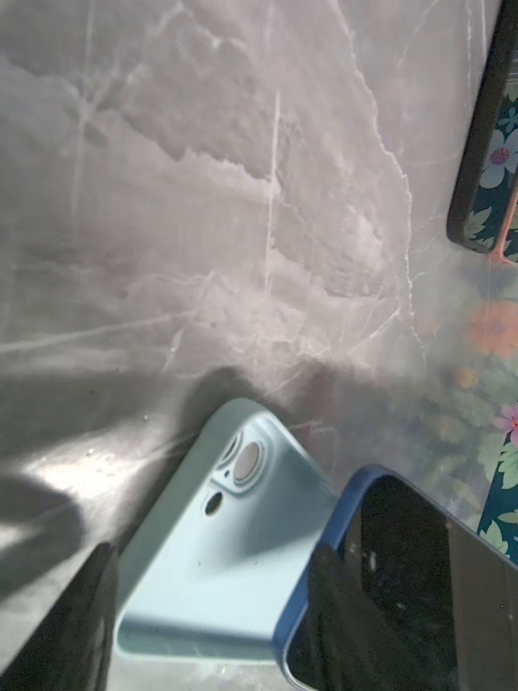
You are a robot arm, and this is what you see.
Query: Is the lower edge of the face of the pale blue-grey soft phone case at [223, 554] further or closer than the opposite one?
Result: further
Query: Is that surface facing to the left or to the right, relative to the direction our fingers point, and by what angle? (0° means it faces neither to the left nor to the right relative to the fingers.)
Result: to the right by 41 degrees
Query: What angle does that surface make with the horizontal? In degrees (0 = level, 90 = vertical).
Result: 2 degrees
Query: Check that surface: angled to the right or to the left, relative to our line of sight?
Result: to the right
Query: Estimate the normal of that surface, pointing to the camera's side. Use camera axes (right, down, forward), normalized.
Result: x=0.73, y=0.30, z=-0.62
